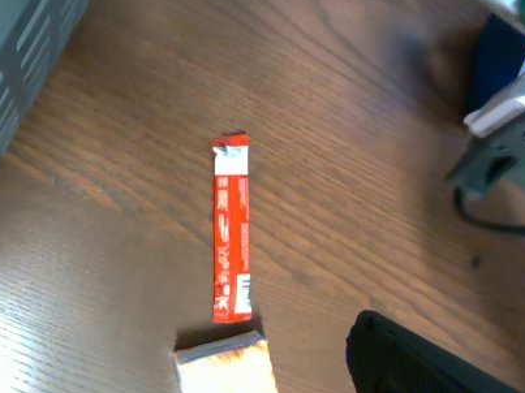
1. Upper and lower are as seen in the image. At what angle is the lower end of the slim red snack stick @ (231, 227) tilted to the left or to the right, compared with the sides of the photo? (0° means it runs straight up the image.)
right by 1 degree
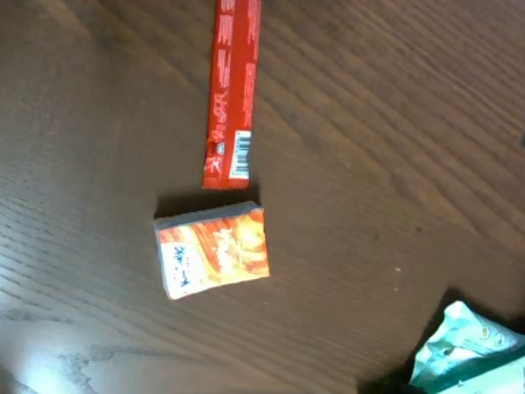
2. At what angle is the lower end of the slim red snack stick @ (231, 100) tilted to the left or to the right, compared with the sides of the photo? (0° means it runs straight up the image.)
left by 4 degrees
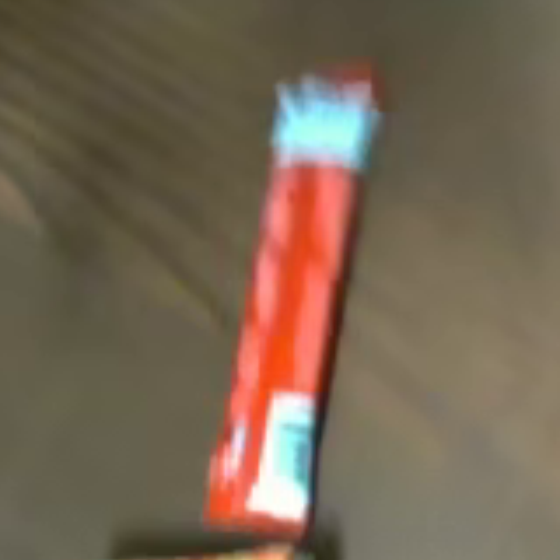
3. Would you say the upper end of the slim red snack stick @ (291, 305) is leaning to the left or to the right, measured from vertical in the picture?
right
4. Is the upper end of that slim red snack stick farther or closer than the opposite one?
farther
